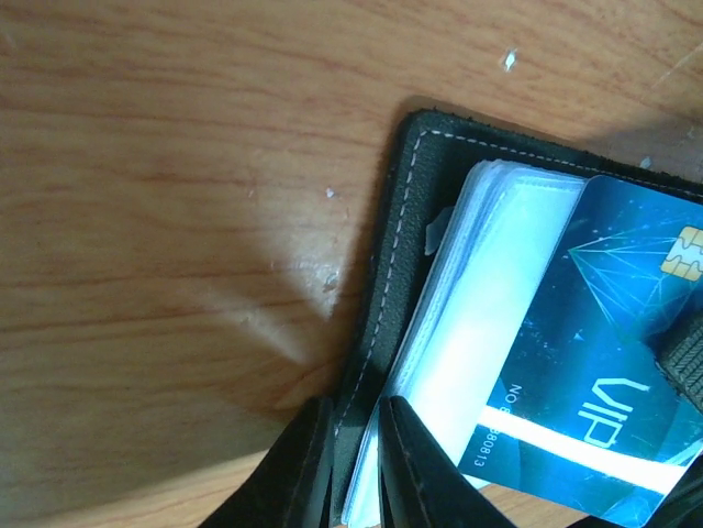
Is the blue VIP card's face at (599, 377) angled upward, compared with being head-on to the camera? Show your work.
Normal (right, down, forward): x=-0.06, y=0.29, z=-0.96
Result: No.
